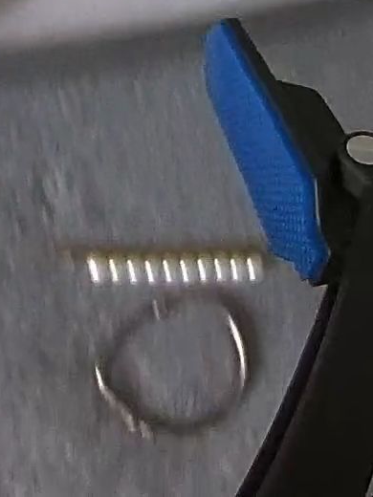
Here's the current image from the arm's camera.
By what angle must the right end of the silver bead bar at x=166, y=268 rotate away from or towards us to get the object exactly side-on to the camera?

Turn it 19 degrees towards us.

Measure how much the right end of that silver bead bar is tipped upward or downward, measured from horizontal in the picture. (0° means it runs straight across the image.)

1 degree down.

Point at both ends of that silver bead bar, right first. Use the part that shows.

x=272, y=266 and x=61, y=263

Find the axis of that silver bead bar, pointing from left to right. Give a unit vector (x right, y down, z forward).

x=0.94, y=0.04, z=0.34

